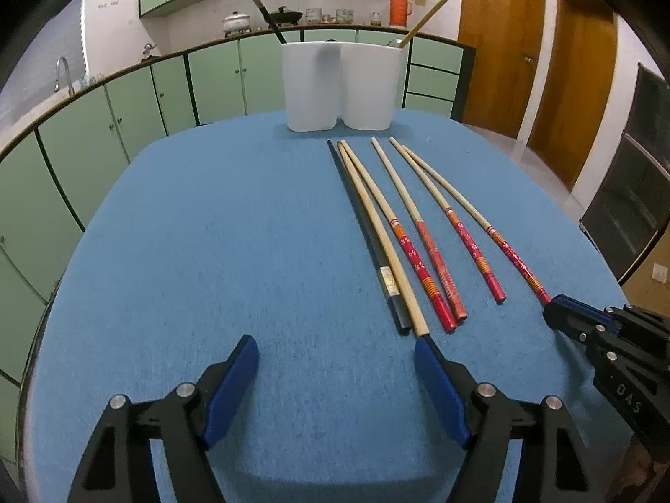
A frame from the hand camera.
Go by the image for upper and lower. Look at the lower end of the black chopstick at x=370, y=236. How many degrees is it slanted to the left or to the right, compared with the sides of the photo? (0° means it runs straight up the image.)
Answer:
to the right by 22 deg
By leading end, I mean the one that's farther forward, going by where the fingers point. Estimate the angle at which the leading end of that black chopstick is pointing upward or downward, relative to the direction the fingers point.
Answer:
upward by 35 deg
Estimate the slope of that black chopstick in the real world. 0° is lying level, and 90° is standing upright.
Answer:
1 deg
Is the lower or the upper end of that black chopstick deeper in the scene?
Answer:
the upper end
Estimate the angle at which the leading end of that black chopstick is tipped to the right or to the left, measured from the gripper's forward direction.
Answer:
to the left by 12 deg
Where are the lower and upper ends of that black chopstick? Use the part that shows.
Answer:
x=407, y=334 and x=328, y=140
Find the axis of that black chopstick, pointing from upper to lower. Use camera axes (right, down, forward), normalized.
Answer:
(0.17, 0.70, -0.69)
